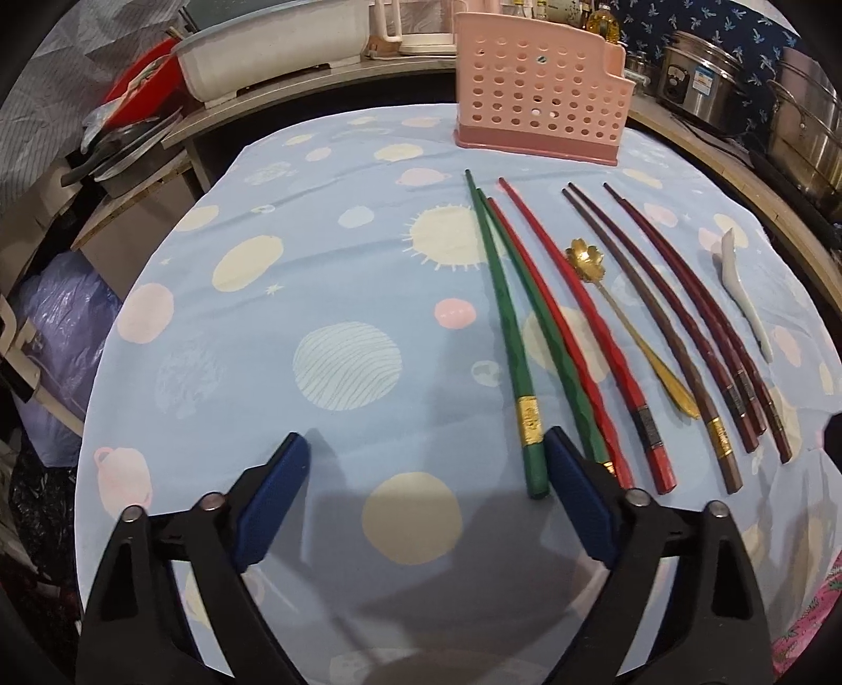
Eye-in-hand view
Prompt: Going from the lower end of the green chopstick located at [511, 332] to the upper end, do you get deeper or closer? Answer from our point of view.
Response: deeper

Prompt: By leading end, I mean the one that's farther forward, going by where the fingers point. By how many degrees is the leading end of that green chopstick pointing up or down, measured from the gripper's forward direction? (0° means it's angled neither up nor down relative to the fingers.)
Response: up by 39°

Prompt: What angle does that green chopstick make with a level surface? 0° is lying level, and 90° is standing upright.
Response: 1°

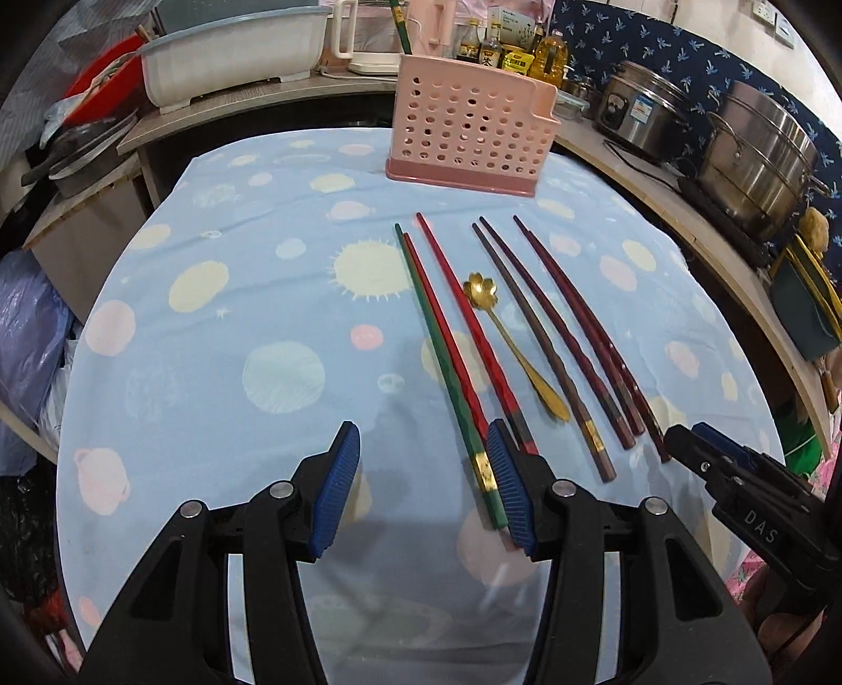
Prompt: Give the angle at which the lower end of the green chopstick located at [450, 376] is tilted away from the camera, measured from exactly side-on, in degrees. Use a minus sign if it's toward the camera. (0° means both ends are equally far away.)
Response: -36

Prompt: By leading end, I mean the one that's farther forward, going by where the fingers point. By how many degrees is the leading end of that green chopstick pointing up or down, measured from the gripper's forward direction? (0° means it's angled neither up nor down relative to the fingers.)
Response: up by 39°

